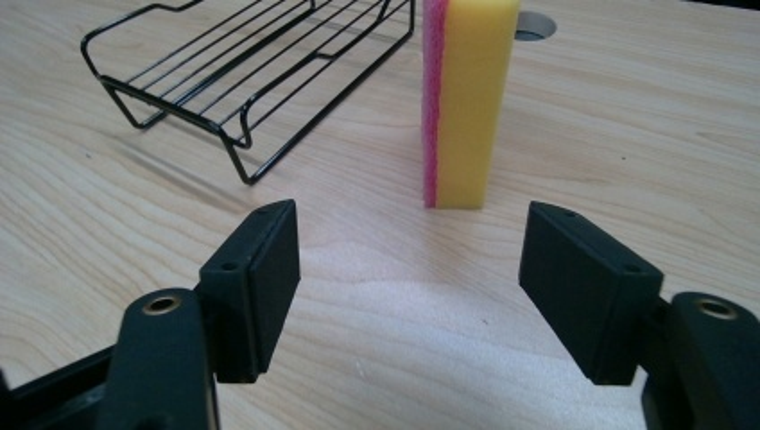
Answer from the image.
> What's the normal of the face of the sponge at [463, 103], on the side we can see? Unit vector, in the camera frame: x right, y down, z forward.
[-0.10, 0.80, -0.59]
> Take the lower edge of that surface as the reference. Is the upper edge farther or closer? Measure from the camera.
Closer.
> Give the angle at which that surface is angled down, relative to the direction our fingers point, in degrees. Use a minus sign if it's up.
35
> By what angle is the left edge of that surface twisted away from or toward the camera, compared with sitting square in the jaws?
Away by 6°.
